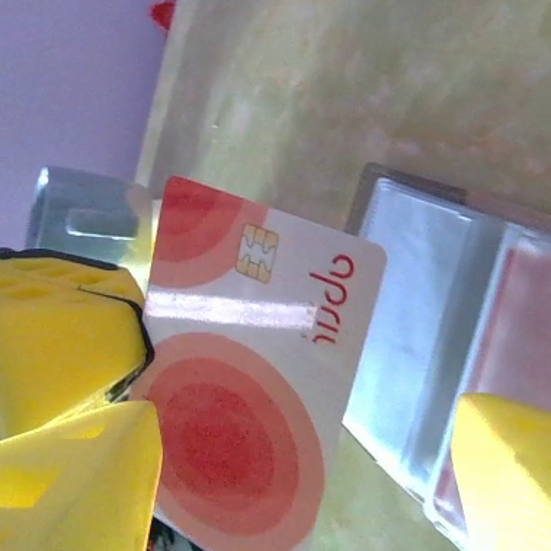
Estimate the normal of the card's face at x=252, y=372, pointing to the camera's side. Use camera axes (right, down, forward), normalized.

x=-0.46, y=0.20, z=-0.86

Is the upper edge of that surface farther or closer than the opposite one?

Closer.

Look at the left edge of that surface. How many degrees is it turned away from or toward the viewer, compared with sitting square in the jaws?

25 deg away.

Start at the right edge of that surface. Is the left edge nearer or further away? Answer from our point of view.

Further away.

